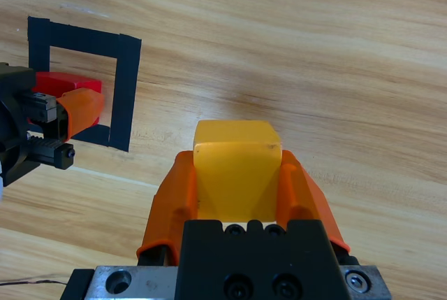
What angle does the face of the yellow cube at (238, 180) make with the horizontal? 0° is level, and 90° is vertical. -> 6°
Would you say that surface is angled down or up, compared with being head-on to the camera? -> down
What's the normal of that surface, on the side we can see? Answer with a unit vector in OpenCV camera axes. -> x=-0.02, y=0.36, z=-0.93
